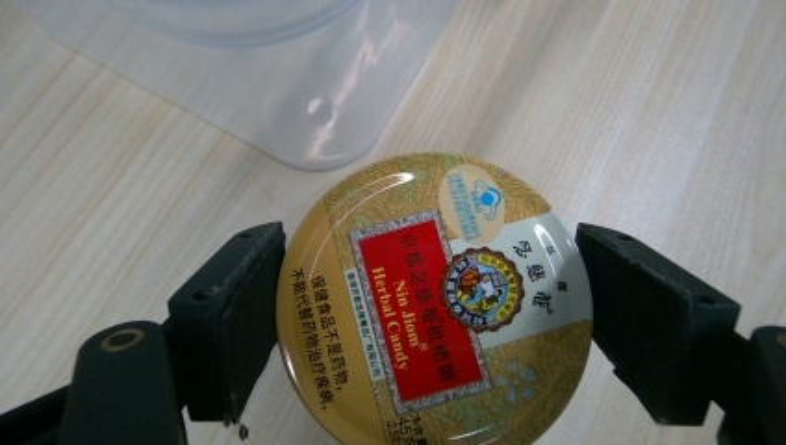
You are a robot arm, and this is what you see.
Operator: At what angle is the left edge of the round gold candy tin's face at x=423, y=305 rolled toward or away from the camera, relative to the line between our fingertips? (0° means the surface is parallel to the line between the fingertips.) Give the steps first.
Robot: Normal (right, down, forward): x=0.00, y=-0.14, z=-0.99
Line between the fingertips: x=1.00, y=0.01, z=0.00
Result: 0°
